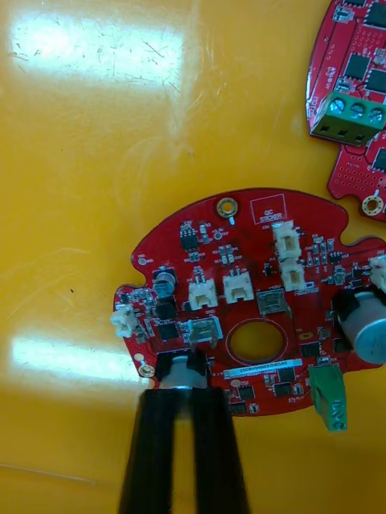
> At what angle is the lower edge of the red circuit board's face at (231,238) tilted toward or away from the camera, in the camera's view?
Away by 20°.
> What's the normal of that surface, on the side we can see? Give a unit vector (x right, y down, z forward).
(0.00, 0.39, -0.92)
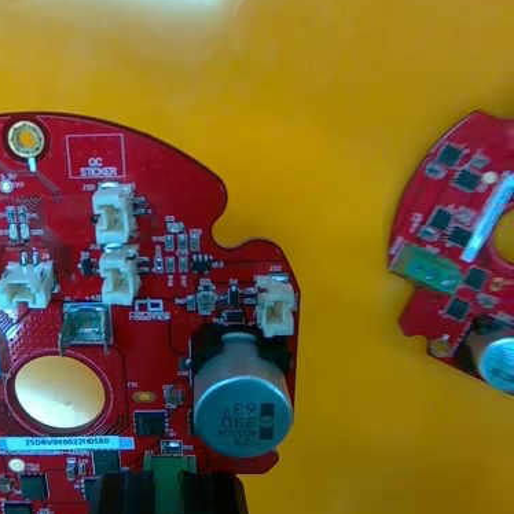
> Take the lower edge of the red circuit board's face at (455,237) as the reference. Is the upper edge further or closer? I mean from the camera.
Closer.
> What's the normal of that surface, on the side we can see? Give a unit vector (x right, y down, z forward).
(-0.08, 0.19, -0.98)
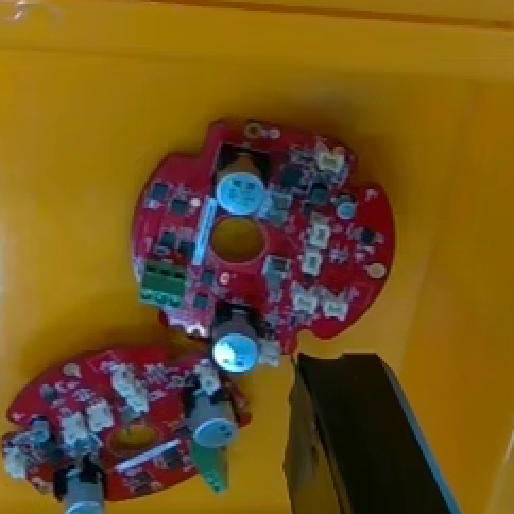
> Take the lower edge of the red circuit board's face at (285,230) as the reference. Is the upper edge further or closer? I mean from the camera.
Closer.
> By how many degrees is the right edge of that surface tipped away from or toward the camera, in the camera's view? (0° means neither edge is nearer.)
Away by 5°.
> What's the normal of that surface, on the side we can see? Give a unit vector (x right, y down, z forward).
(0.04, 0.57, -0.82)
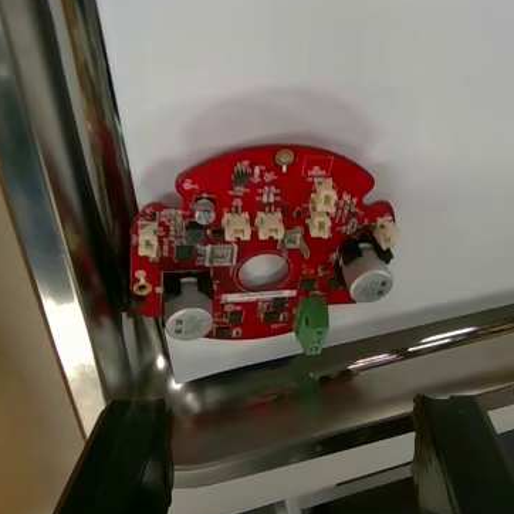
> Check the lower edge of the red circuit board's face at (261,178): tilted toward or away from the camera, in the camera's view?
Away.
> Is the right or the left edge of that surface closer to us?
Left.
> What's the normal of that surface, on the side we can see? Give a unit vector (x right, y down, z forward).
(0.19, 0.68, -0.71)
